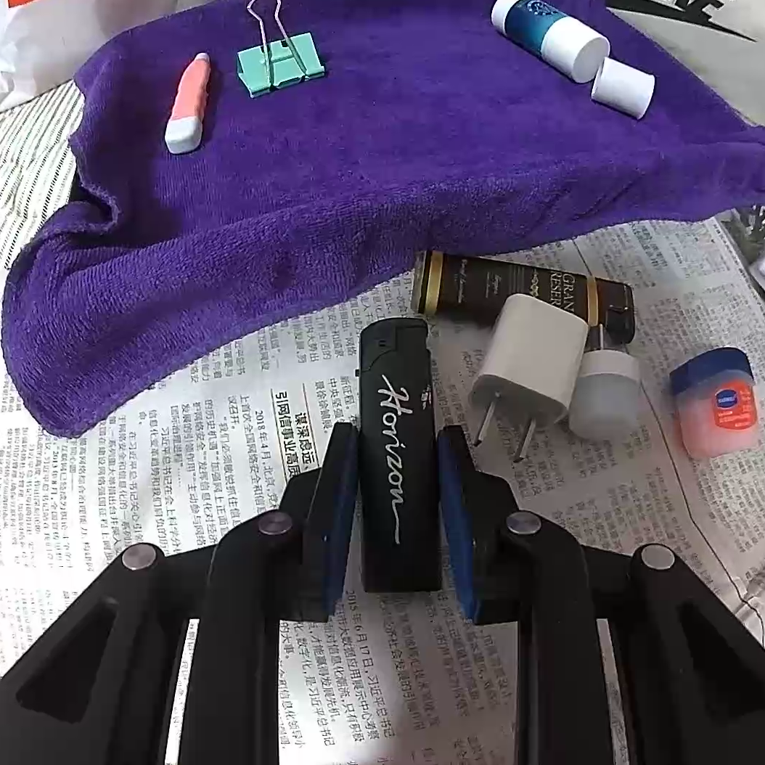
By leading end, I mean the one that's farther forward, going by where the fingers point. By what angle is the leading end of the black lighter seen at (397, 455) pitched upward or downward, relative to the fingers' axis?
Up by 48 degrees.
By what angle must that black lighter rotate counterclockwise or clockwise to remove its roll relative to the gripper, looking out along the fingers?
Turn it CW by 3 degrees.
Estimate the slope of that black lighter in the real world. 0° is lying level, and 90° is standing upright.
0 degrees.
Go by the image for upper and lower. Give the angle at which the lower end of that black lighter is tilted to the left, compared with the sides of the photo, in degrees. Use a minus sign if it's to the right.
-3
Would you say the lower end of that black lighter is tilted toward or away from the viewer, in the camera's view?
Toward.
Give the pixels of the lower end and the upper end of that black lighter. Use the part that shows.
(404, 593) and (391, 317)
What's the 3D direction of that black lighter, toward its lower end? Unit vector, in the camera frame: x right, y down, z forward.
x=0.03, y=0.94, z=-0.33
